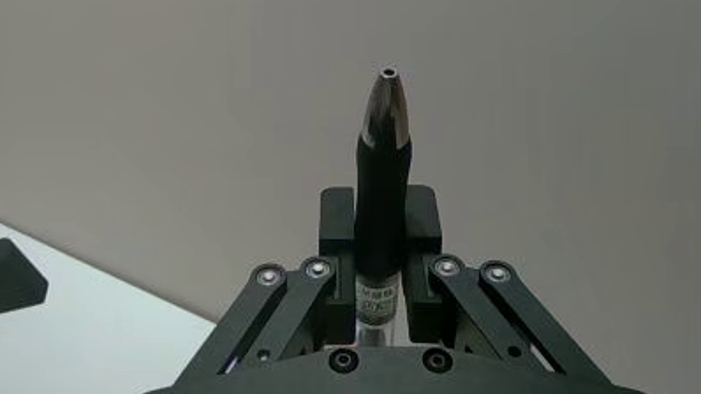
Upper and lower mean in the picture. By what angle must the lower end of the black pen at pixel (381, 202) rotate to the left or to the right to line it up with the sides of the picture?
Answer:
Turn it 4° right
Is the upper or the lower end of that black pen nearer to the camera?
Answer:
Upper
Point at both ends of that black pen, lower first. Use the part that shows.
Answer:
(370, 346) and (392, 67)
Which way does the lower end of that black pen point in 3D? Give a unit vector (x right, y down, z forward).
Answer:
(-0.04, 0.80, 0.59)
